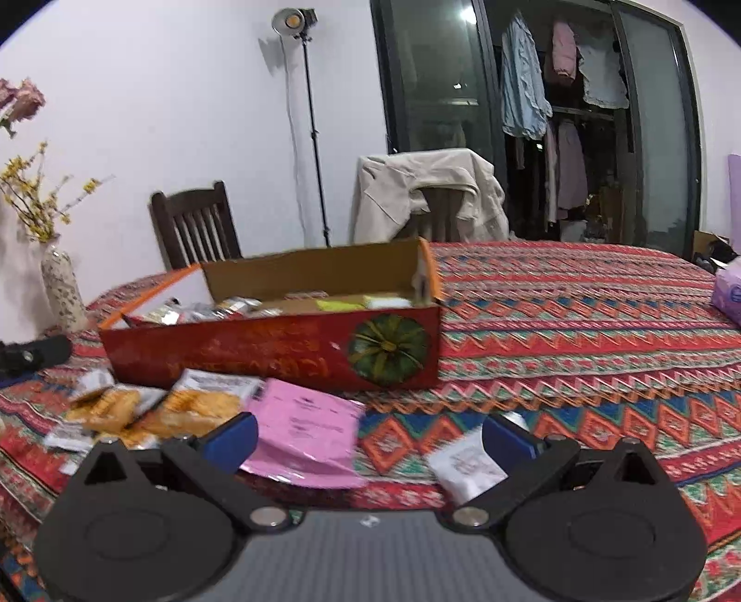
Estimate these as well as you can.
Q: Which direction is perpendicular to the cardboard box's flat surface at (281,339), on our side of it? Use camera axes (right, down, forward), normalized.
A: [-0.08, 0.41, -0.91]
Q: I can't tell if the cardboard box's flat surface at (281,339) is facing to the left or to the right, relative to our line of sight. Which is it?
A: Left.
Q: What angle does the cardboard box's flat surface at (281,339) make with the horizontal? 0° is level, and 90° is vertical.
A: 88°.
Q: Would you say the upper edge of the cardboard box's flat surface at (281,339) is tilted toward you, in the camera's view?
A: Yes.
